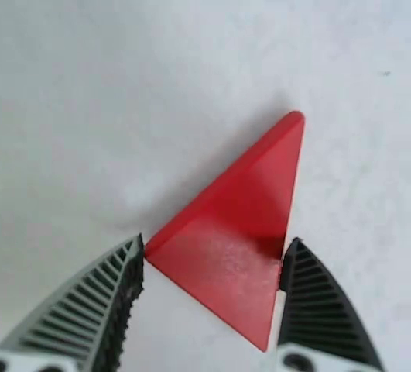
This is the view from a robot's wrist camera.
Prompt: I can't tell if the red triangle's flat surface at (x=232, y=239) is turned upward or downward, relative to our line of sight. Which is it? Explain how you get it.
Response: Normal (right, down, forward): x=0.16, y=0.41, z=-0.90
Result: downward

